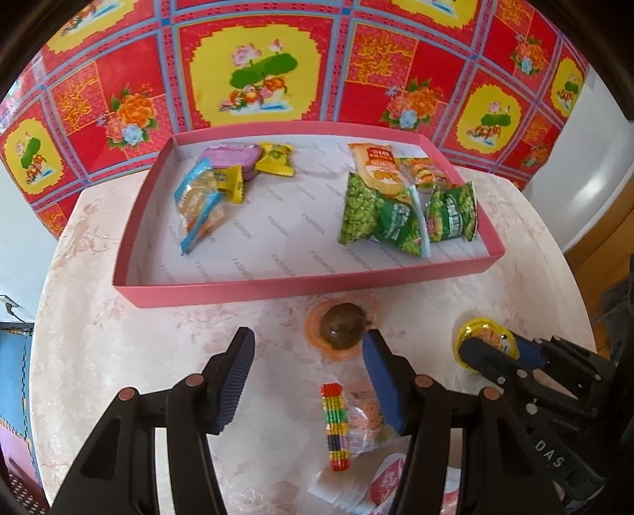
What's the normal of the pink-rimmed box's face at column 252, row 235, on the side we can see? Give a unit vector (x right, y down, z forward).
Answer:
(0.13, -0.53, -0.84)
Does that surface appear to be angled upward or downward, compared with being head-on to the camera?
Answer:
Up
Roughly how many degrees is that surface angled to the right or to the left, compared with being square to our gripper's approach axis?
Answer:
7 degrees right
